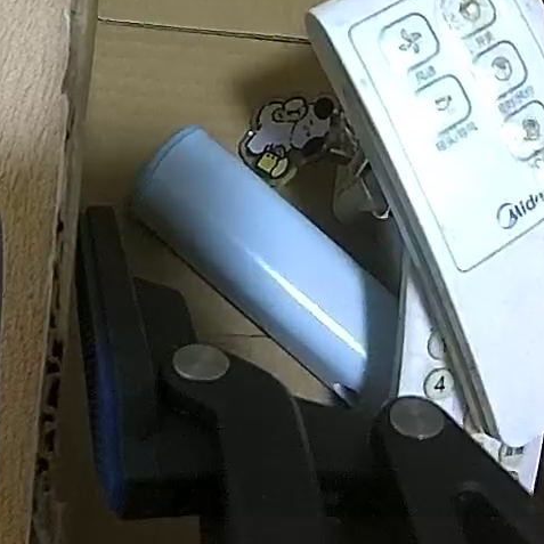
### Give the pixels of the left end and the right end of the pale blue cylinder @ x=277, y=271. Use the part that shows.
x=154, y=153 and x=398, y=386

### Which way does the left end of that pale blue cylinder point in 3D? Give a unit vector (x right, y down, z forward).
x=-0.72, y=-0.69, z=-0.05

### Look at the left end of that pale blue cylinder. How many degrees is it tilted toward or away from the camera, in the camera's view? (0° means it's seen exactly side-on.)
toward by 3 deg

